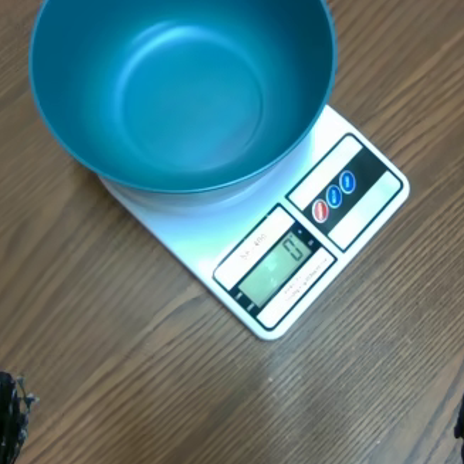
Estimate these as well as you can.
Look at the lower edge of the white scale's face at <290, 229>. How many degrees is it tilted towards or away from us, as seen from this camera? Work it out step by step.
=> Normal (right, down, forward): [0.06, -0.16, -0.99]
Result: Towards by 10 degrees
